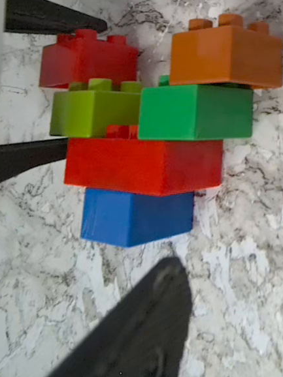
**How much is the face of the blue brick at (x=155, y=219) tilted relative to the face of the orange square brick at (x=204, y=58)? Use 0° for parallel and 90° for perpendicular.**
81°

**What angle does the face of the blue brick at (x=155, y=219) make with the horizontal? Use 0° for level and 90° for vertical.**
84°

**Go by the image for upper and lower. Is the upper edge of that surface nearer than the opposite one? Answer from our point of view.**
yes

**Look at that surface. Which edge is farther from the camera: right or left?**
right

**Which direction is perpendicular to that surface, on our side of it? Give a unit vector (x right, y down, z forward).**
(0.52, 0.18, -0.83)

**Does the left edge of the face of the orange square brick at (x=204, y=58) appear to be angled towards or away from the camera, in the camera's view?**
away

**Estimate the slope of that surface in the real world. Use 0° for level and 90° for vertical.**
4°

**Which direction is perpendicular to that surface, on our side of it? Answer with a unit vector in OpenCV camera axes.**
(-0.77, 0.12, -0.63)

